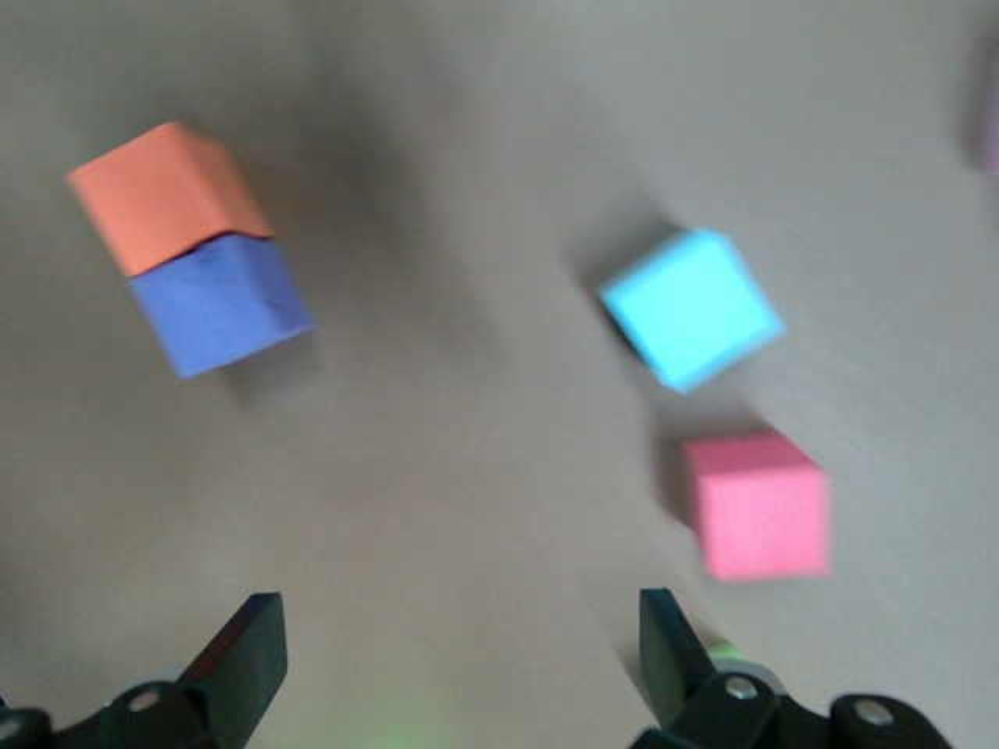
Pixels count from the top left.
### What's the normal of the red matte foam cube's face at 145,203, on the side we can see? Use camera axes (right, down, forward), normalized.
[-0.05, 0.14, -0.99]

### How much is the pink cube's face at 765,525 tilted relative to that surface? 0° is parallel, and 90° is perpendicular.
6°

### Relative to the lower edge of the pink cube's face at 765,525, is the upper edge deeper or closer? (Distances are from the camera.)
closer

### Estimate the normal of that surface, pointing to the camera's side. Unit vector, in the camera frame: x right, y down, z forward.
[-0.11, 0.21, -0.97]

